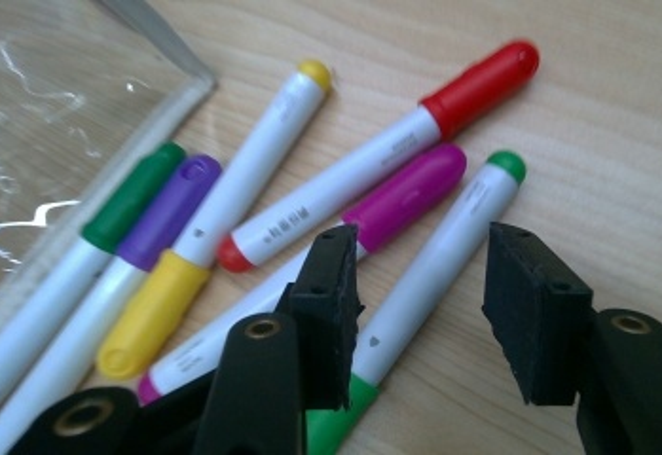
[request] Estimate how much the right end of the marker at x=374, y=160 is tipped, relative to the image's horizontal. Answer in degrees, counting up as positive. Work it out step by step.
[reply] Ends: right x=535, y=49; left x=222, y=266
Result: 35
